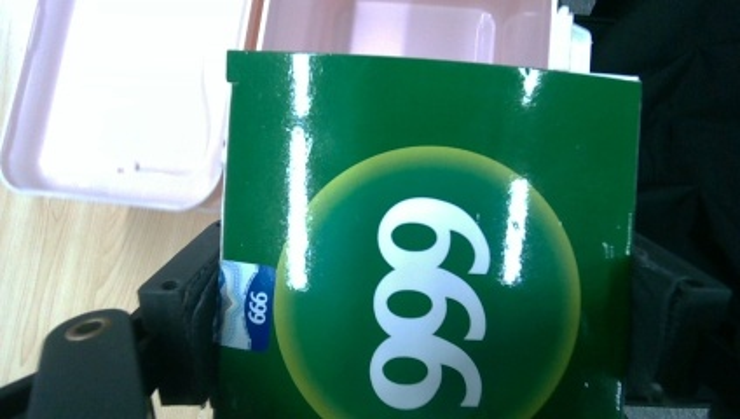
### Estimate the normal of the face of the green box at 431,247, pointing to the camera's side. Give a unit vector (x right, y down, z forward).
(-0.01, 0.01, -1.00)

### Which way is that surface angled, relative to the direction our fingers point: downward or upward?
Up.

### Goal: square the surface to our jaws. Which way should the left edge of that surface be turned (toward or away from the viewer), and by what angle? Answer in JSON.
{"turn": "toward", "degrees": 1}

